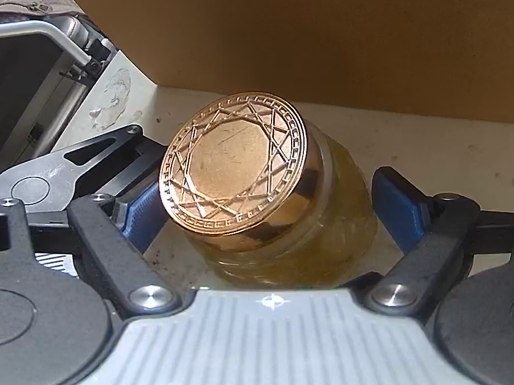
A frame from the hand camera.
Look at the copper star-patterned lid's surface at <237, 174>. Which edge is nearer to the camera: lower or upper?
Lower.

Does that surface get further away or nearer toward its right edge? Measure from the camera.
Nearer.

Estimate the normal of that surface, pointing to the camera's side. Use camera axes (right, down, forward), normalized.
(-0.38, -0.37, -0.85)

